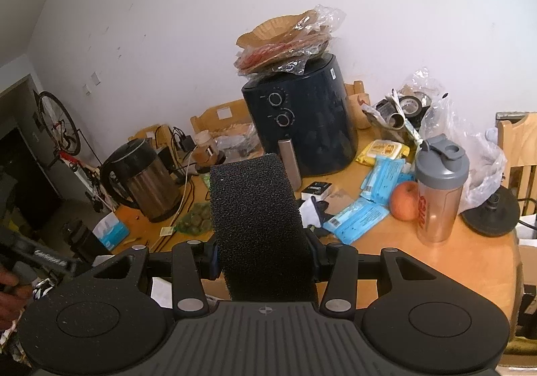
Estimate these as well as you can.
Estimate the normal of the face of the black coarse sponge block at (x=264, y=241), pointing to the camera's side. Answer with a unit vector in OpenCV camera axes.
x=0.01, y=-0.15, z=-0.99

